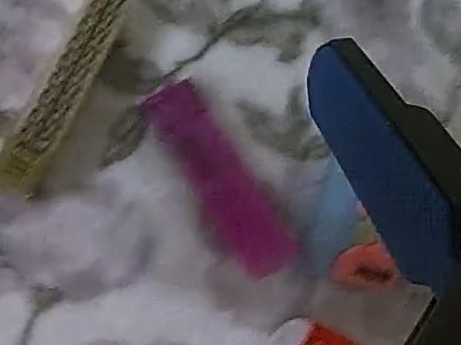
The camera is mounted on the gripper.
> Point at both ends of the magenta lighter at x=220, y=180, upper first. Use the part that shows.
x=164, y=86 and x=275, y=272
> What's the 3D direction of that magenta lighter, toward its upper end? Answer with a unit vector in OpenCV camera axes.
[-0.51, -0.85, -0.12]
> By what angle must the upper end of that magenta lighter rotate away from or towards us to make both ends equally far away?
turn it 7 deg away from us
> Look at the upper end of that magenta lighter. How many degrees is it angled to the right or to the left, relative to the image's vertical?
31 deg to the left
